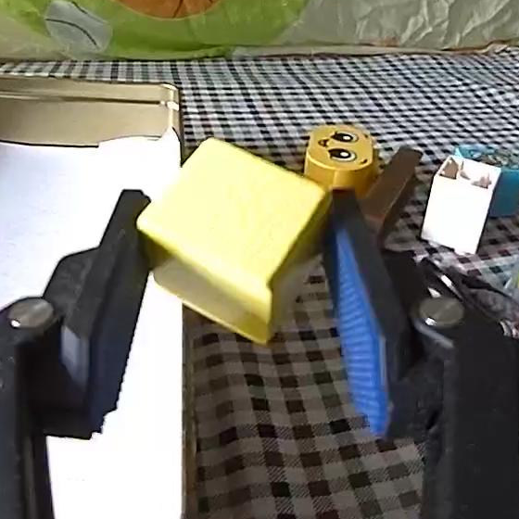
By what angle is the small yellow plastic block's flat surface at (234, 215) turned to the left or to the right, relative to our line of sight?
Left by 2°
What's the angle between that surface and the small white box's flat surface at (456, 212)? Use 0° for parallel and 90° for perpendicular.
65°
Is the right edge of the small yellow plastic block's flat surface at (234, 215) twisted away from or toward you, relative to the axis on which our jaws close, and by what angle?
Toward by 2°
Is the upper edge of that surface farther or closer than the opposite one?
Farther
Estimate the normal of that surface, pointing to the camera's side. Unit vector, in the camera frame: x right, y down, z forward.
[0.01, -0.44, -0.90]
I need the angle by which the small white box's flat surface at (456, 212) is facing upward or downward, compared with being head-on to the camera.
Down by 26°
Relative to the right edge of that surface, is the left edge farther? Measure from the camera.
Yes
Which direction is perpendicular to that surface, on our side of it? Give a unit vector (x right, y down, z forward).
[-0.54, 0.47, -0.70]
